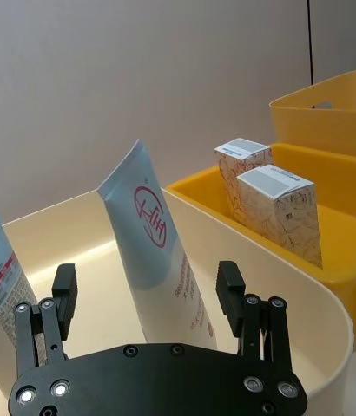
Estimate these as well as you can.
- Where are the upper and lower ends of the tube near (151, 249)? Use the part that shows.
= (117, 148) and (188, 357)
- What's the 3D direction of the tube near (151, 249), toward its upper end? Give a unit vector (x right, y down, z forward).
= (-0.27, -0.91, -0.32)
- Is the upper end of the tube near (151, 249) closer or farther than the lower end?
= closer
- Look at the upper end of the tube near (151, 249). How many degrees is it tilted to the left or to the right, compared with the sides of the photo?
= 19° left
